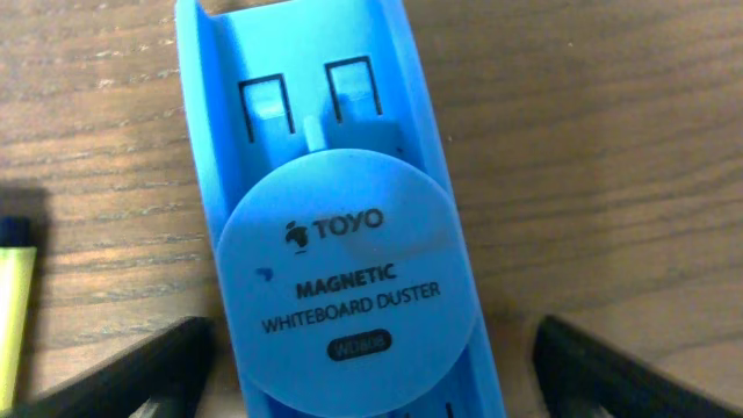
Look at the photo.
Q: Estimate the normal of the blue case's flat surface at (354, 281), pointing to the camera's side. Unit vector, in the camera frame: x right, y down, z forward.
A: x=0.04, y=-0.06, z=-1.00
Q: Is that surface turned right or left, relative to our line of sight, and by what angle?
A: 0 degrees.
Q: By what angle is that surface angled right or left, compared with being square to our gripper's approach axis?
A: 2 degrees right.
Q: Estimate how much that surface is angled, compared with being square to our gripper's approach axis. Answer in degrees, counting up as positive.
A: 28
